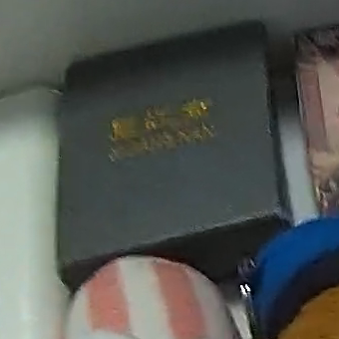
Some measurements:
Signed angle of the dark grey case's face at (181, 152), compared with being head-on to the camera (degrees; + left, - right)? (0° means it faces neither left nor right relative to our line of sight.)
18
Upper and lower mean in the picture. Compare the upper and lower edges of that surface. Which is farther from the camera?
upper
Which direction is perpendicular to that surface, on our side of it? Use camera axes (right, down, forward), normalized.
(-0.28, -0.54, -0.79)
